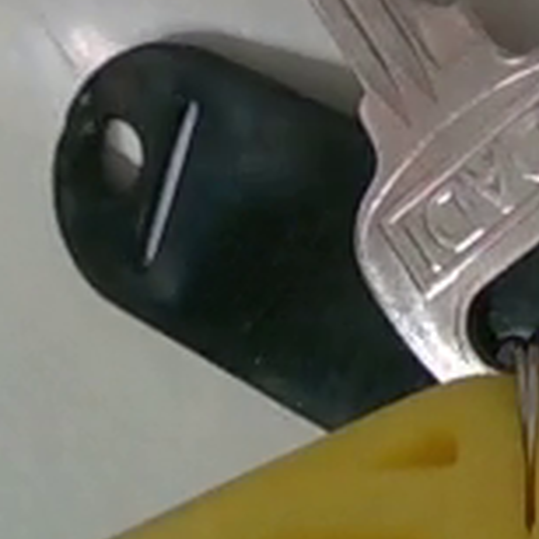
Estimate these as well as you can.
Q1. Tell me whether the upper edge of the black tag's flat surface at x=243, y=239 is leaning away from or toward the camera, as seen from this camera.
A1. toward the camera

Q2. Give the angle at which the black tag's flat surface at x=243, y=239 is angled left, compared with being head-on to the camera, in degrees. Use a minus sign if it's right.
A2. 28

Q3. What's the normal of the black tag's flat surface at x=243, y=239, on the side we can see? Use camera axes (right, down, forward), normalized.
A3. [-0.44, 0.22, -0.87]

